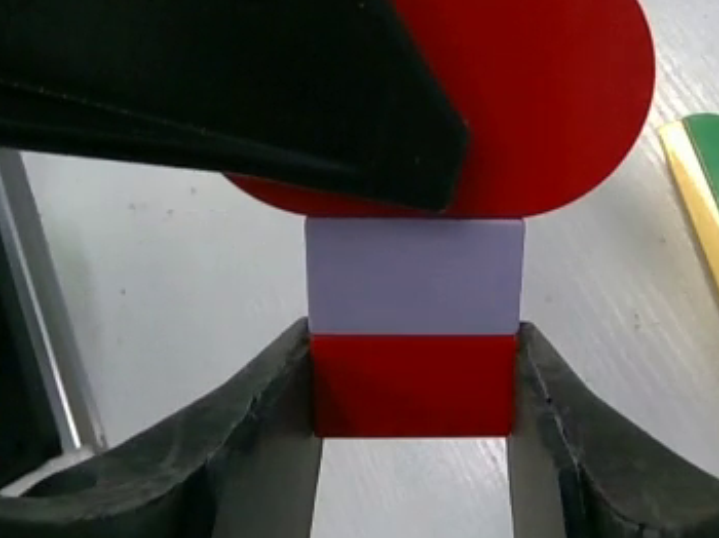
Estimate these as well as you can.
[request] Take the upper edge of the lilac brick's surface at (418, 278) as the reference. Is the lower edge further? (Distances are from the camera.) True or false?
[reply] True.
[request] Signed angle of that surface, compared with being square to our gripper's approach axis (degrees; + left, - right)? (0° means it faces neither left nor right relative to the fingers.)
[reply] -1
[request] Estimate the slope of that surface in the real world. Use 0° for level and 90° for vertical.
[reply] 40°.
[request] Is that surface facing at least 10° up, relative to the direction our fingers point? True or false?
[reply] True.
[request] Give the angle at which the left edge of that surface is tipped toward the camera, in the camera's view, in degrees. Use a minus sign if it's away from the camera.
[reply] -2
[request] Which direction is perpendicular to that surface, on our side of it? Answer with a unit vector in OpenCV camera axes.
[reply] x=-0.09, y=0.40, z=-0.91
